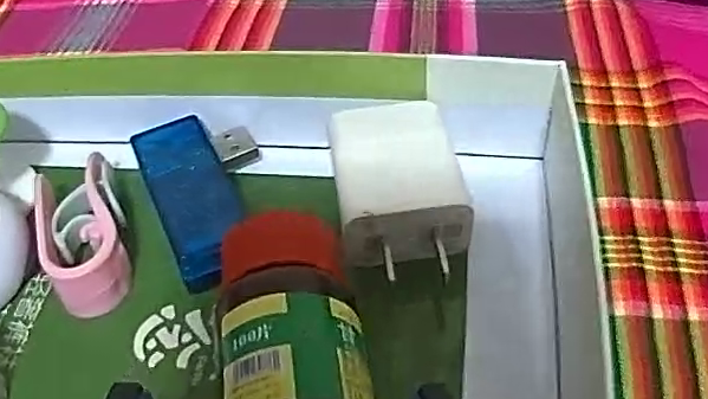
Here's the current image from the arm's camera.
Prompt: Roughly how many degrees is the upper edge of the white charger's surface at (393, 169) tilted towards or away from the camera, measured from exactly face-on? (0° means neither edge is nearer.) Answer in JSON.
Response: {"direction": "away", "degrees": 44}

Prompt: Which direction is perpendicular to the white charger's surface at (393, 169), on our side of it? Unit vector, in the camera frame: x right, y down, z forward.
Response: x=-0.05, y=-0.67, z=-0.74

